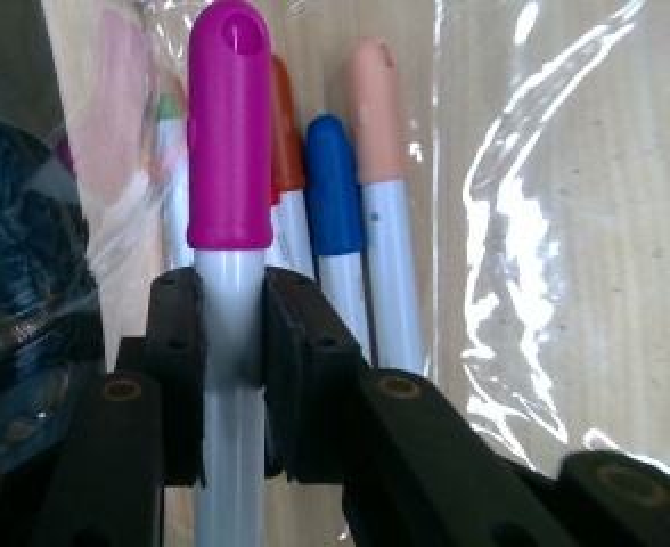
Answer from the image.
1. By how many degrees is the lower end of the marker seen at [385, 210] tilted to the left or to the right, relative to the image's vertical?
Right by 6°
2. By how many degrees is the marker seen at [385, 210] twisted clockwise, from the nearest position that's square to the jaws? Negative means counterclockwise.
-9
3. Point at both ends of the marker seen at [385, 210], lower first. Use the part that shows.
[401, 373] and [368, 39]
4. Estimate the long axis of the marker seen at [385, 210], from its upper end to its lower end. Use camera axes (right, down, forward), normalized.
[0.10, 0.98, 0.14]
